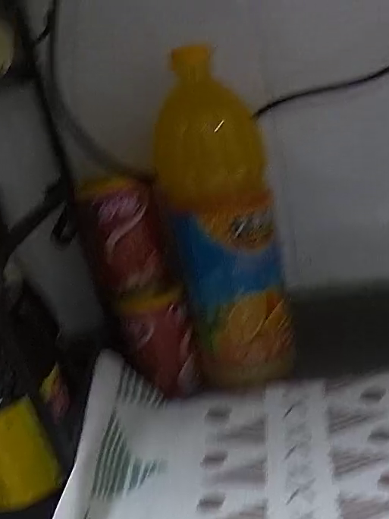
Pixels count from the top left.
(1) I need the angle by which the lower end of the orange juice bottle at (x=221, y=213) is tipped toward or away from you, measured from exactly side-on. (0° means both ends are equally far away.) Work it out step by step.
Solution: Ends: lower (x=252, y=385); upper (x=188, y=45)
Axis, upper to lower (right, down, forward): (0.20, 0.95, 0.24)
Result: 11° away.
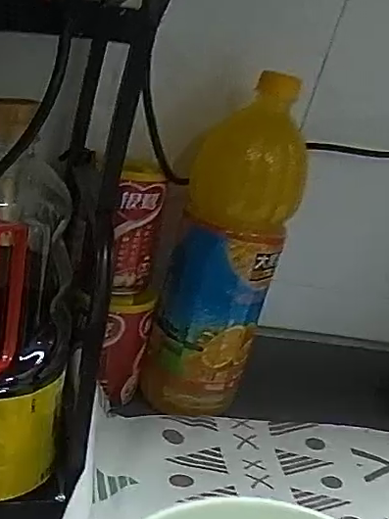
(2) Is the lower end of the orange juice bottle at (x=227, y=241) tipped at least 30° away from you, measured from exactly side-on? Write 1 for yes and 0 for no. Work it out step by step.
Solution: Ends: lower (x=178, y=413); upper (x=281, y=73)
Axis, upper to lower (right, down, forward): (-0.24, 0.94, 0.25)
Result: 0
